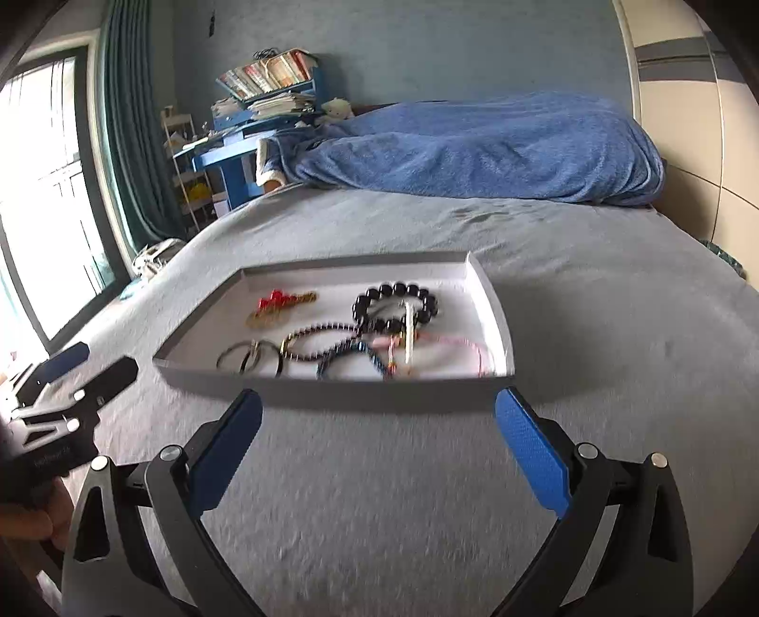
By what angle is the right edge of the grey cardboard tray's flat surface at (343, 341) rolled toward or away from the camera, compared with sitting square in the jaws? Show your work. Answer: Normal (right, down, forward): x=-0.11, y=-0.83, z=-0.55
Line between the fingertips: x=1.00, y=0.00, z=0.01
Result: 7° toward
